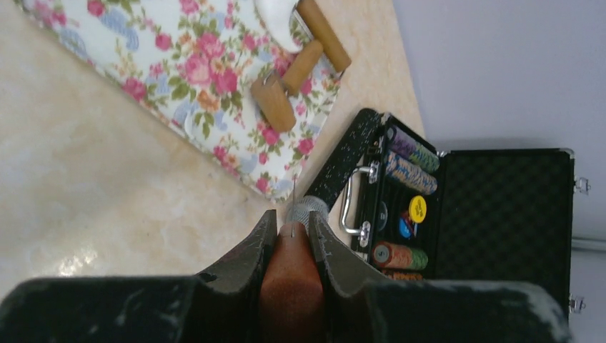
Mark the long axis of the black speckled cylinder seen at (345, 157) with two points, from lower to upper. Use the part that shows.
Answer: (317, 202) and (374, 110)
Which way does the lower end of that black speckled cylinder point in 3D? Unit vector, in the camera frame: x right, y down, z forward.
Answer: [-0.49, 0.70, -0.52]
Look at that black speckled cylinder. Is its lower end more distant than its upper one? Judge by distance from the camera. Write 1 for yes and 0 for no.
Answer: 0
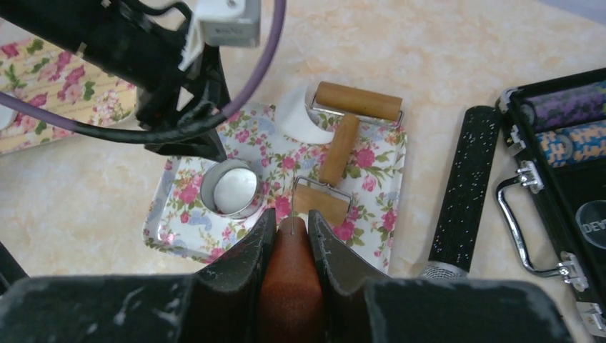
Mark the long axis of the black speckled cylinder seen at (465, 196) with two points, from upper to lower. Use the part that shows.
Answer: (484, 106) and (445, 285)
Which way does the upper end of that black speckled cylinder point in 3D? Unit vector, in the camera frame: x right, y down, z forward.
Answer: [0.35, -0.89, 0.30]
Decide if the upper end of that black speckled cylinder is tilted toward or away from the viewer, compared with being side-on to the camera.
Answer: away from the viewer
